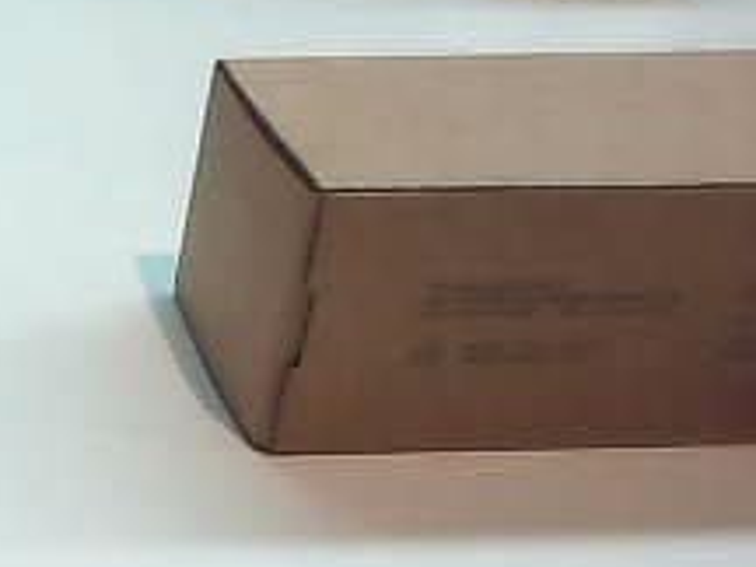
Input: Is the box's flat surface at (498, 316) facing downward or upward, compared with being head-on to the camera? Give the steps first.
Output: Normal (right, down, forward): (0.38, 0.52, -0.77)
Result: down
